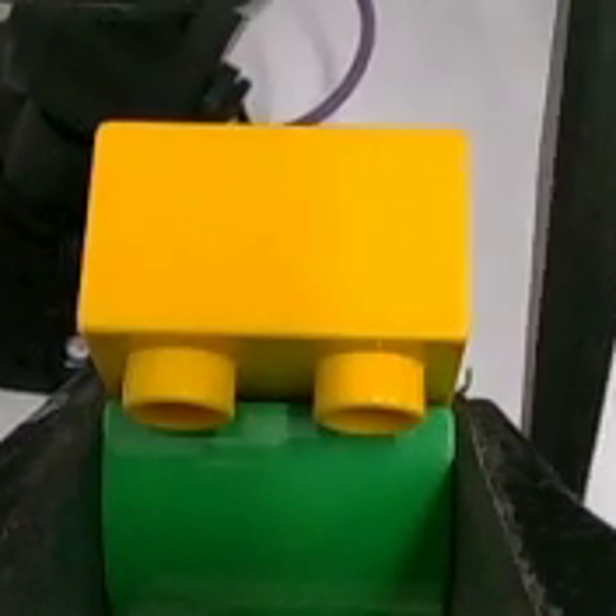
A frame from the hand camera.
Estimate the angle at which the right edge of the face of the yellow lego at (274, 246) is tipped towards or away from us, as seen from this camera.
Towards us by 2°.
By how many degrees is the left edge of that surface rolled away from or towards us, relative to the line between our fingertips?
Towards us by 1°.
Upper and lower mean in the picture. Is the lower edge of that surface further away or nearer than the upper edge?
Nearer.
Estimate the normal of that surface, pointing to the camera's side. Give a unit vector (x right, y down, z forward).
[-0.01, -0.28, -0.96]
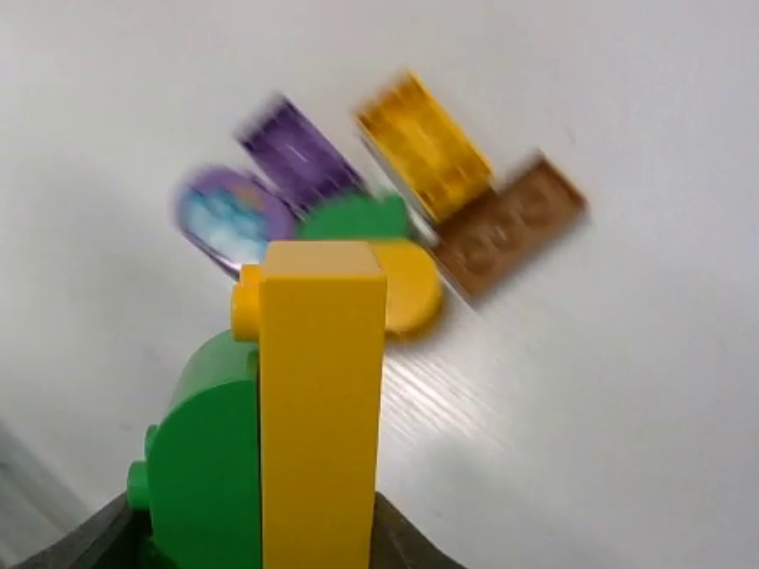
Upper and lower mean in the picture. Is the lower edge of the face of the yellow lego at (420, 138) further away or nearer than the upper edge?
Nearer.
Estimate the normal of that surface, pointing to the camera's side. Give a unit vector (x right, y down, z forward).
[-0.16, -0.28, -0.95]
